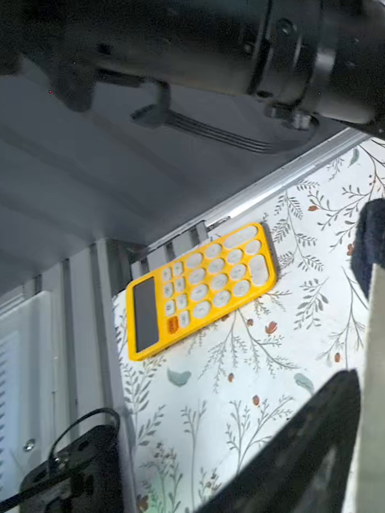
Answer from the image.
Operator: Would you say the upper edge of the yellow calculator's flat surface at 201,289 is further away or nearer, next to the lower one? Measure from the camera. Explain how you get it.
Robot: Normal (right, down, forward): (-0.60, -0.42, -0.68)
Result: further away
